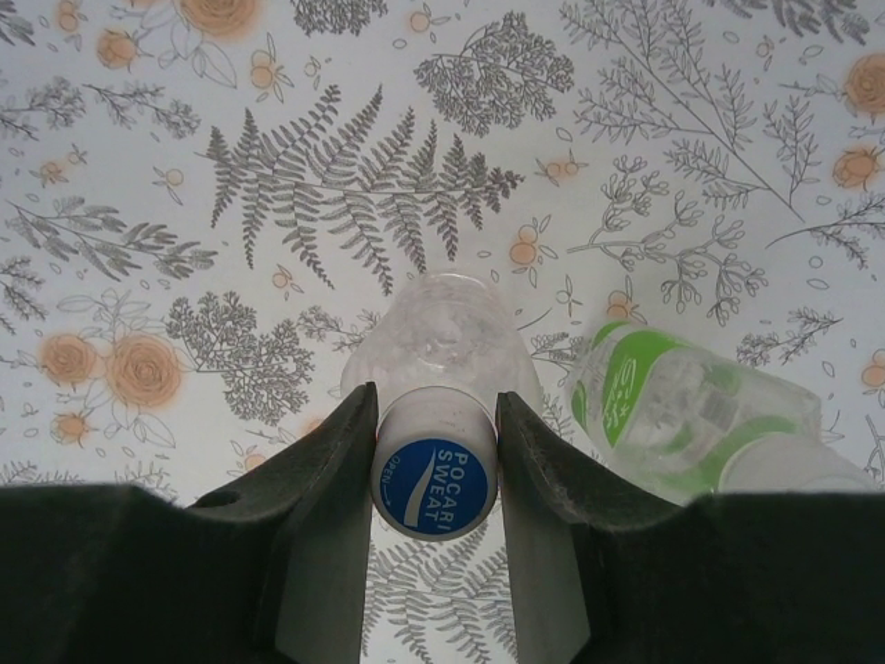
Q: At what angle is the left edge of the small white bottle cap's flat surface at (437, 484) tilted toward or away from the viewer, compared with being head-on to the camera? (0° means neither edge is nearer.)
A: away from the viewer by 1°
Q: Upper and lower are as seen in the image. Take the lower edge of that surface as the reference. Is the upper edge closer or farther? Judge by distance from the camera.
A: closer
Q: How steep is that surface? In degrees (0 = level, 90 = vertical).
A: 2°
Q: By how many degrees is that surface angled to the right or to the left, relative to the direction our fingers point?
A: 0°
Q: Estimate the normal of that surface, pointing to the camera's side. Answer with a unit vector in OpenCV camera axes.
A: [-0.01, 0.18, -0.98]
